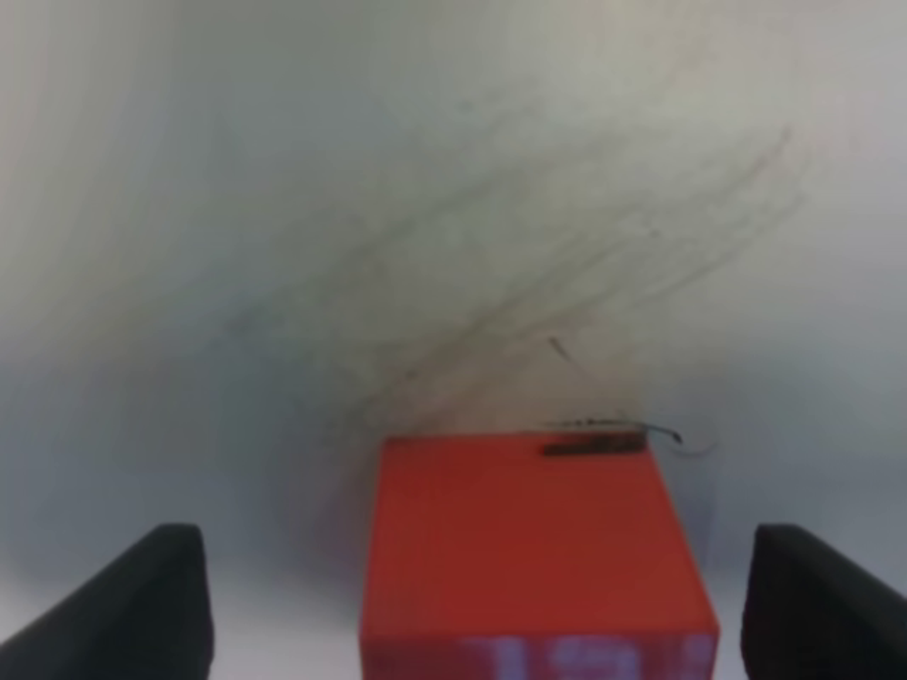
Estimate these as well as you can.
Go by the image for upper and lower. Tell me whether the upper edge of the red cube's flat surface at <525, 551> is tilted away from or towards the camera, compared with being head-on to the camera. Away from the camera.
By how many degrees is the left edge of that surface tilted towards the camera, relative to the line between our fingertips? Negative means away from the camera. -1
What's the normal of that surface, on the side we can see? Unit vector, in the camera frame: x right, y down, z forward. [-0.02, -0.90, -0.44]
